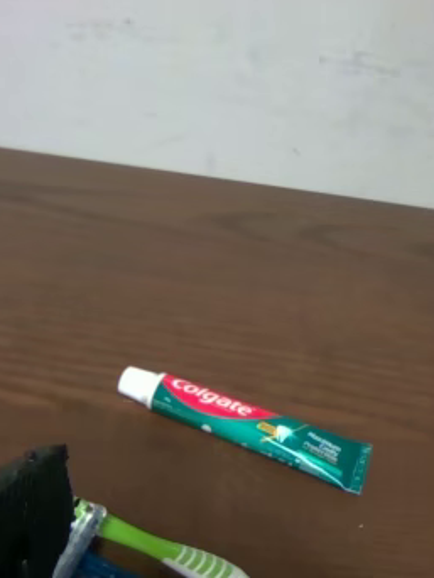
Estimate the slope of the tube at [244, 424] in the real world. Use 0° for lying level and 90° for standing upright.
3°
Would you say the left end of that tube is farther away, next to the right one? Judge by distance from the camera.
yes
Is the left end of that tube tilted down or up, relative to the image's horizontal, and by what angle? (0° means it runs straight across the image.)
up by 21°
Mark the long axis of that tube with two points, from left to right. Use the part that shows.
[120, 377] and [367, 470]
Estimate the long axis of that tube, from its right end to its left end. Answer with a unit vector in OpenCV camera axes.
[-0.91, -0.33, 0.27]
